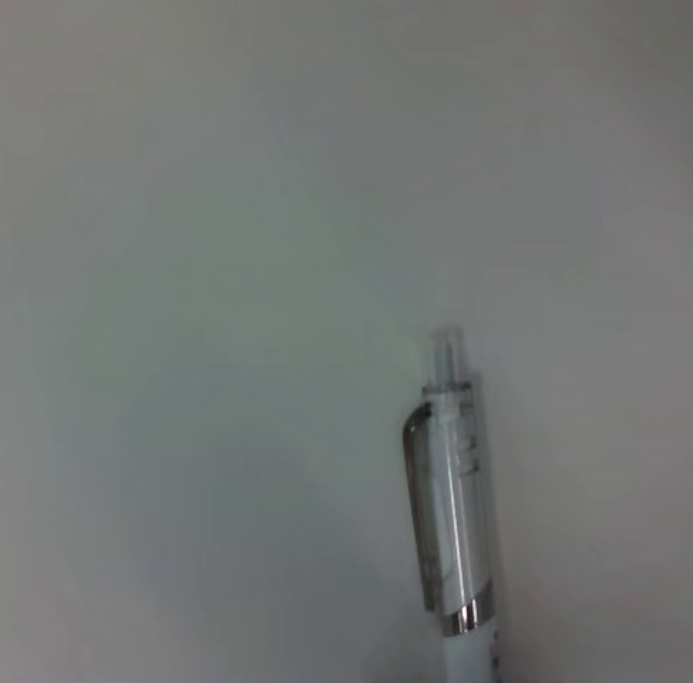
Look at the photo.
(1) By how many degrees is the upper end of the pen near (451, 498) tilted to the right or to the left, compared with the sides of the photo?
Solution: 4° left.
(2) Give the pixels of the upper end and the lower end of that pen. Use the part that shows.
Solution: (438, 330) and (465, 682)
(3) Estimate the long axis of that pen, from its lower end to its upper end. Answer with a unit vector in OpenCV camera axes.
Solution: [-0.06, -0.99, 0.11]
